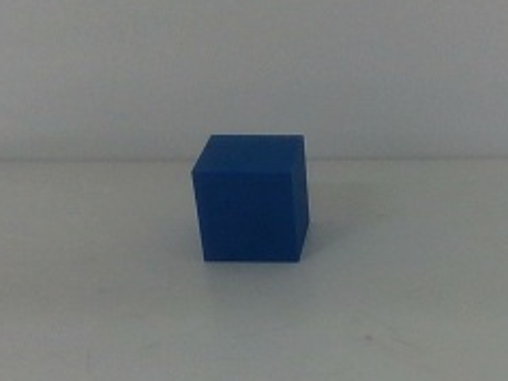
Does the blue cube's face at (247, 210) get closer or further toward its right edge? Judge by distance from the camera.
closer

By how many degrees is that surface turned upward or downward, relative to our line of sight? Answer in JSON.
{"direction": "down", "degrees": 31}

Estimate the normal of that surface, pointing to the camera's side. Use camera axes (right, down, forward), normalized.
(-0.14, 0.49, -0.86)

